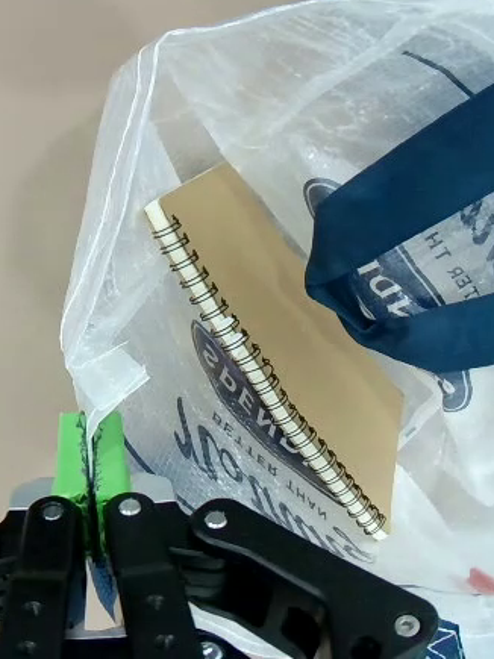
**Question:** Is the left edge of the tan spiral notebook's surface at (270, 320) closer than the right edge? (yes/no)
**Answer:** Yes

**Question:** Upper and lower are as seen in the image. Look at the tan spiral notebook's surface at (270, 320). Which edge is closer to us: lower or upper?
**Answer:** The lower edge

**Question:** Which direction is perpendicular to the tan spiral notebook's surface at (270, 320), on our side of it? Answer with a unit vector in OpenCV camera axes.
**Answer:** [0.66, -0.22, -0.71]

